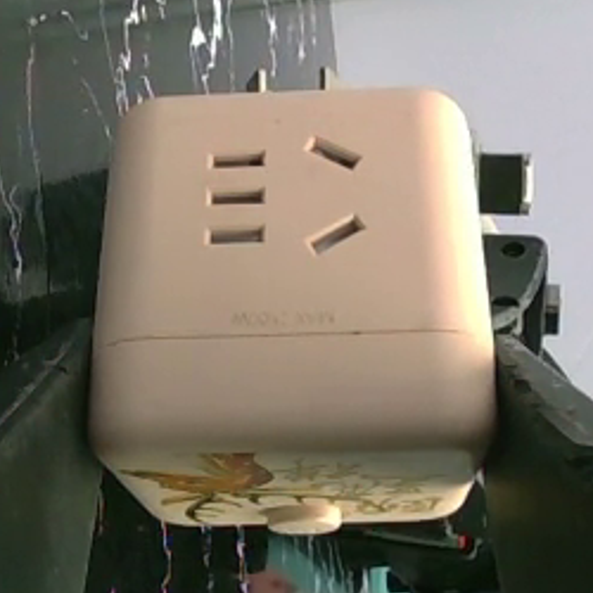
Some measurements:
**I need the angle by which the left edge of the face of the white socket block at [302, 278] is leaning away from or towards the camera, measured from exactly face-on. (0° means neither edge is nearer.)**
1° away.

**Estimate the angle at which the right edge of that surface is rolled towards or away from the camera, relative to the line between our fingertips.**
1° towards.

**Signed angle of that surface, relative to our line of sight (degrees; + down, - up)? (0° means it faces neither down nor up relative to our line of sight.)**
-22

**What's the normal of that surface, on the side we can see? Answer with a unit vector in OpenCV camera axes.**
[-0.03, -0.36, -0.93]

